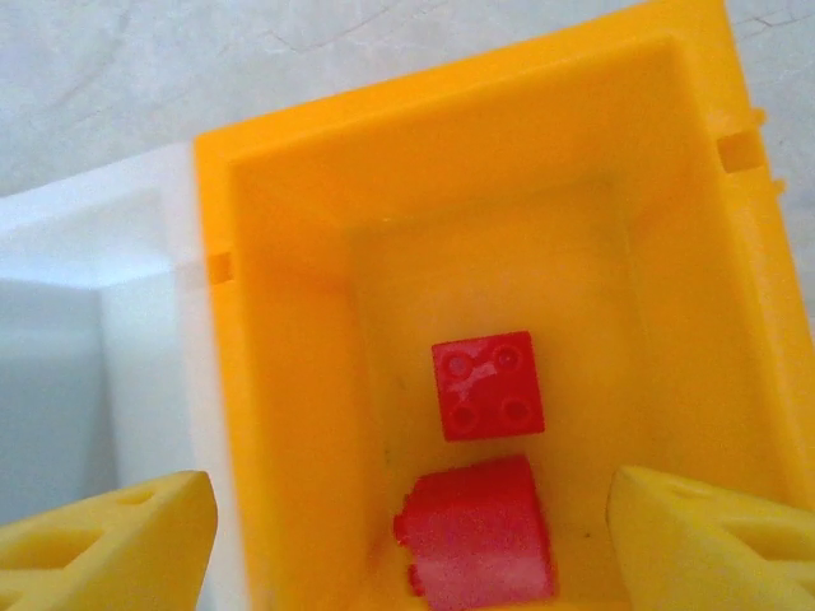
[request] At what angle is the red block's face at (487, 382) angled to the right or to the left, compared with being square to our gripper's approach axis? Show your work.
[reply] Normal (right, down, forward): (-0.17, -0.07, -0.98)
Fingers: (-0.01, -0.44, 0.90)
Result: 11 degrees left
